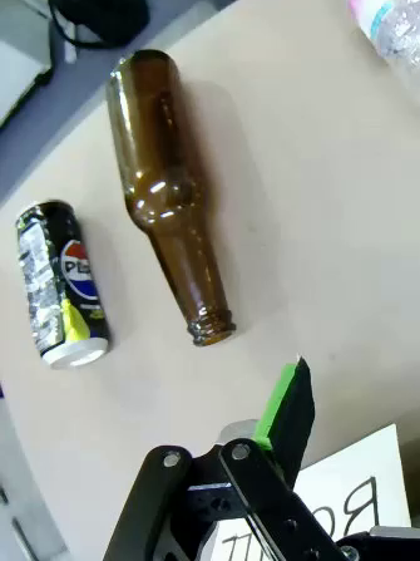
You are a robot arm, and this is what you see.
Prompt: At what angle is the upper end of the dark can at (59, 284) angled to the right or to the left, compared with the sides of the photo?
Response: 13° left

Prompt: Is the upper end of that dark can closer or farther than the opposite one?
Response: farther

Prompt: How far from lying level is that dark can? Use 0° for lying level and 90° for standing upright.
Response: 0°

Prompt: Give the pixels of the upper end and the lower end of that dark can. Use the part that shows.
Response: (43, 202) and (81, 364)

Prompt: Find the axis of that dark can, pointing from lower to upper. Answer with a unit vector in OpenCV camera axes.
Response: x=-0.35, y=-0.89, z=0.30

